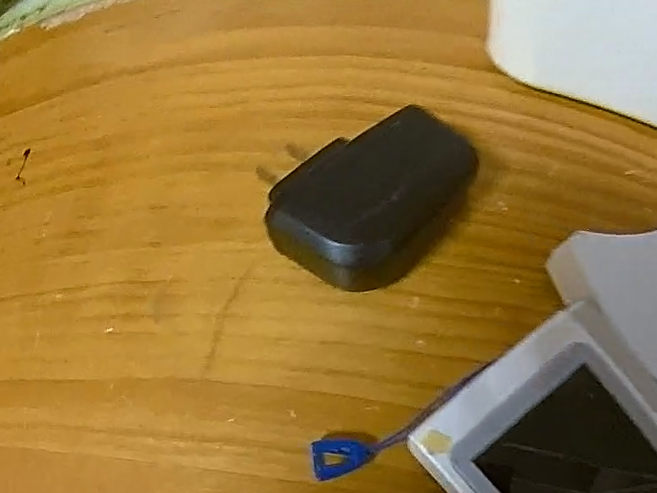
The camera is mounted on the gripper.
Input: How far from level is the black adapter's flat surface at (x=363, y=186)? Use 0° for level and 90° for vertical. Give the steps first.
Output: Normal (right, down, forward): (-0.08, -0.53, -0.84)
Up: (-0.13, -0.52, -0.84)
Result: 3°
